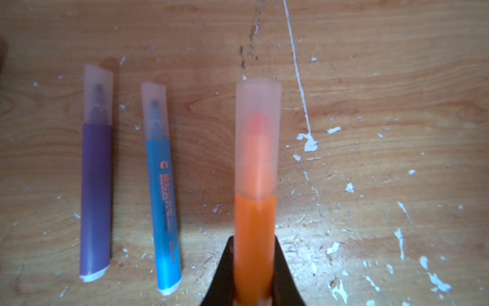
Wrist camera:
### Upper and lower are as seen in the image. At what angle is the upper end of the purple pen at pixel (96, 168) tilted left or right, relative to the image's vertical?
Right by 1°.

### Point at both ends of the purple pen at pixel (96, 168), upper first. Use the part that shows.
(98, 66) and (94, 280)

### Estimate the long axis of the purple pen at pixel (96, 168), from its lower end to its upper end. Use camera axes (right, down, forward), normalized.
(0.01, -1.00, -0.02)

